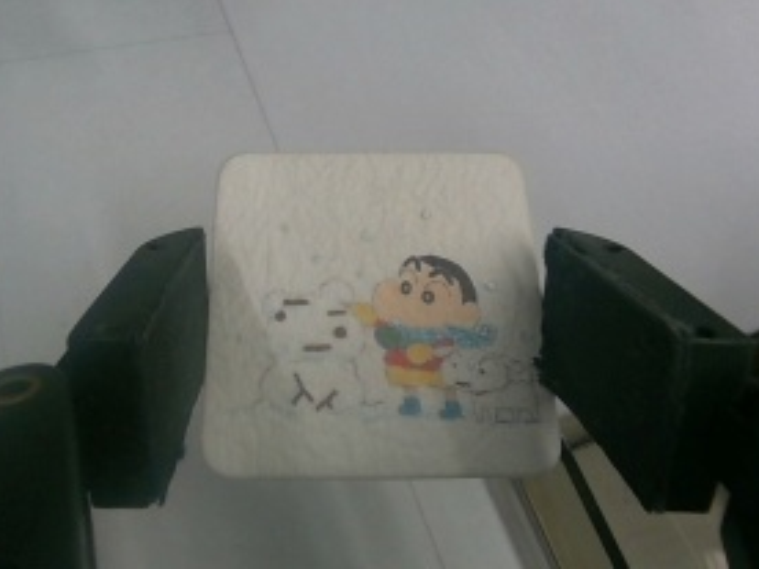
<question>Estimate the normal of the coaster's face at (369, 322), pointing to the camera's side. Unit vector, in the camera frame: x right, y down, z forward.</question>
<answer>[0.08, -0.29, -0.95]</answer>
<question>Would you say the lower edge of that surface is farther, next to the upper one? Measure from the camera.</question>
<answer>nope</answer>
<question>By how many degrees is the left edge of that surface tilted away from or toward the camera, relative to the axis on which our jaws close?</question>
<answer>1 degree away from the camera</answer>
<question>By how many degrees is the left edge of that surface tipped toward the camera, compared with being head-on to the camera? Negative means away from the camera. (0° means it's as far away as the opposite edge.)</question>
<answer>4</answer>
